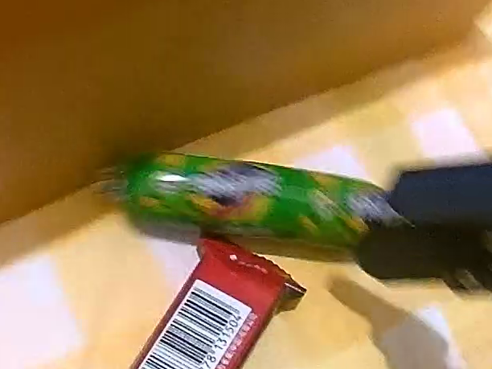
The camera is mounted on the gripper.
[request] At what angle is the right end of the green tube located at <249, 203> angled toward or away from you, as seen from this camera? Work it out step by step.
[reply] Ends: right <391, 232>; left <105, 179>
Axis, left to right (right, down, forward): (0.97, 0.17, 0.15)
Result: away by 10 degrees
